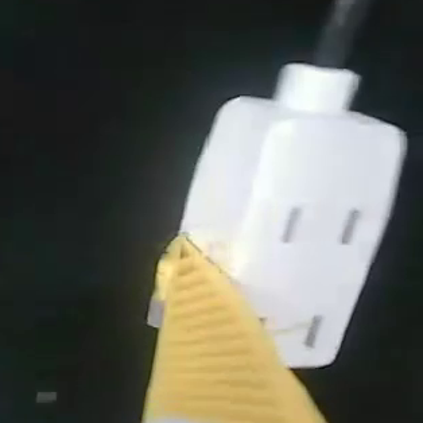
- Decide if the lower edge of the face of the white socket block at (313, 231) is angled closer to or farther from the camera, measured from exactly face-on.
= Farther from the camera
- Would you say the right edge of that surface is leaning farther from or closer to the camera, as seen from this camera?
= Farther from the camera
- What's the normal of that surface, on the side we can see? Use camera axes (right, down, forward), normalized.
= [0.34, 0.32, -0.89]
